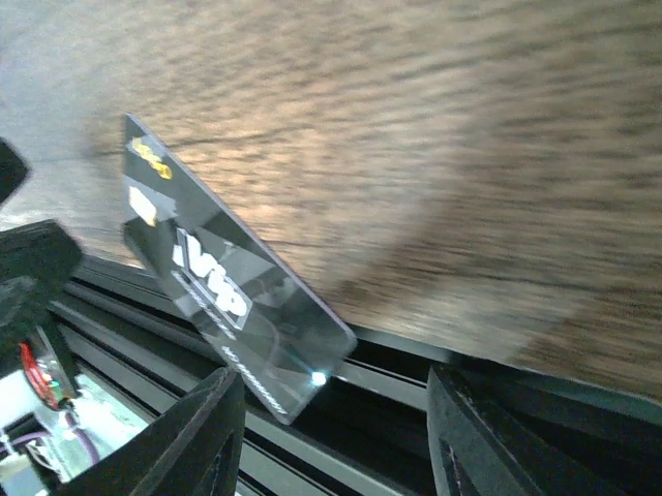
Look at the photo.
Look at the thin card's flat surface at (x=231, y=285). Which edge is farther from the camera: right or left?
Left.
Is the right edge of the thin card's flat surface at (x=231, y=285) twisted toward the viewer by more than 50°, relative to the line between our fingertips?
No.
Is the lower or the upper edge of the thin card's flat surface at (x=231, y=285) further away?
Lower.
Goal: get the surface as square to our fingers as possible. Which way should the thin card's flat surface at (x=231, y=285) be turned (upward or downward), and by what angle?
Turn it up by 4°.
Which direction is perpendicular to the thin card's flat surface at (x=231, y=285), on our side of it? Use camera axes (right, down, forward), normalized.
(-0.60, 0.38, -0.70)
